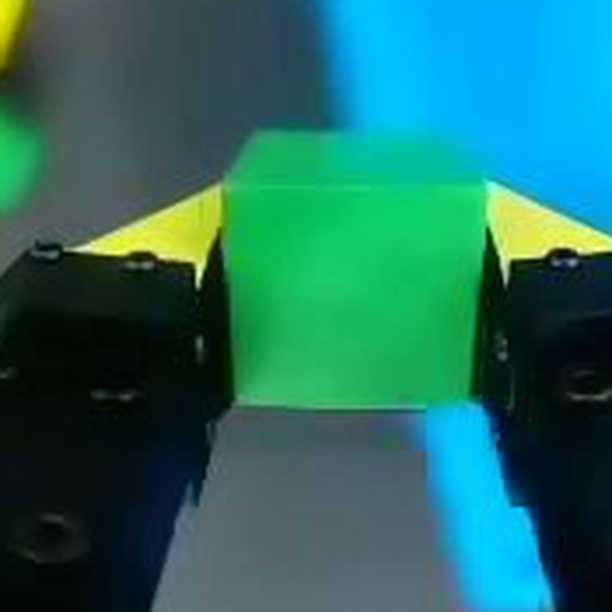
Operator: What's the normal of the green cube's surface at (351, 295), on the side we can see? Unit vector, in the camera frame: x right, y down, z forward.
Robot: x=-0.11, y=0.43, z=-0.90
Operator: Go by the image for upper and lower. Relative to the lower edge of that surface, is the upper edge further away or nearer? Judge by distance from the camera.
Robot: Nearer
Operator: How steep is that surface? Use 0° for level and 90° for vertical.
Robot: 13°
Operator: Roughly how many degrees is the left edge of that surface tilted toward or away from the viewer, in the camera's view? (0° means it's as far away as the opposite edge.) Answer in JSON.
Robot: {"direction": "away", "degrees": 3}
